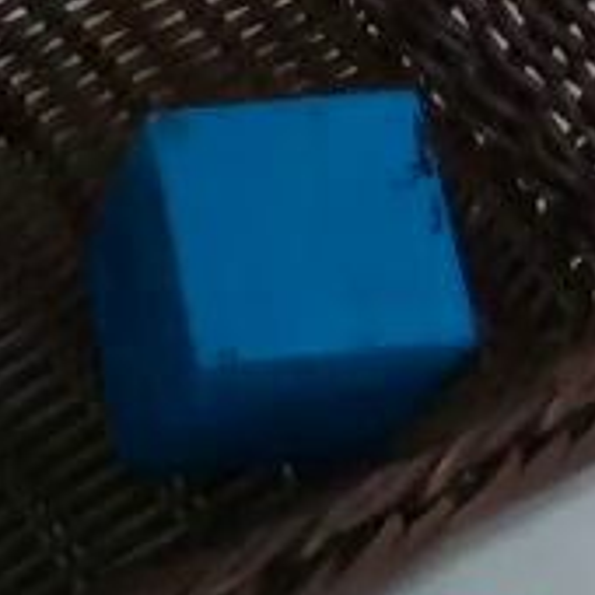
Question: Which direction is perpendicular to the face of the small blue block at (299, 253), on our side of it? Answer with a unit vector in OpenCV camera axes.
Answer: (0.27, -0.52, -0.81)

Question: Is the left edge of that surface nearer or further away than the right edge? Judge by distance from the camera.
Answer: Nearer

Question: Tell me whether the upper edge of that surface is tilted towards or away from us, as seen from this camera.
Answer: Away

